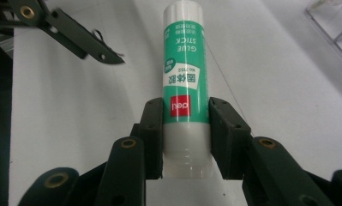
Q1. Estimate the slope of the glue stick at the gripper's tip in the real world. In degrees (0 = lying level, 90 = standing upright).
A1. 10 deg

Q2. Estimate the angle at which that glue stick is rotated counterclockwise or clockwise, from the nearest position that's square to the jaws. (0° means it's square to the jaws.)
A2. counterclockwise by 1 deg

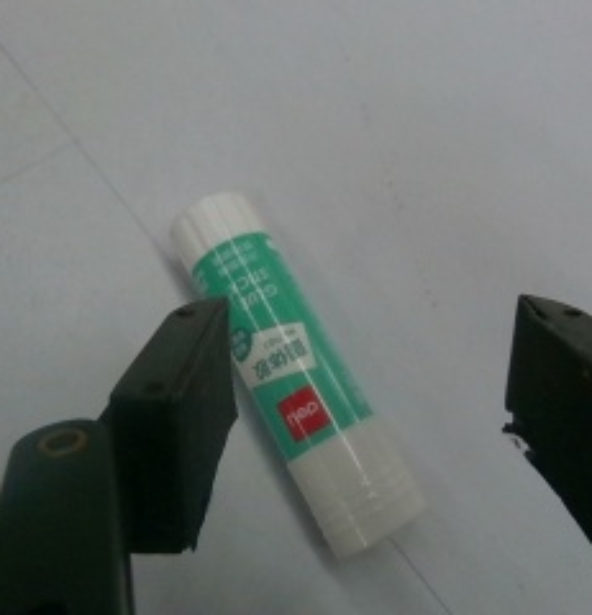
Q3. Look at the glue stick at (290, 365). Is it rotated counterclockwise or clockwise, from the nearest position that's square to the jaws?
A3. counterclockwise

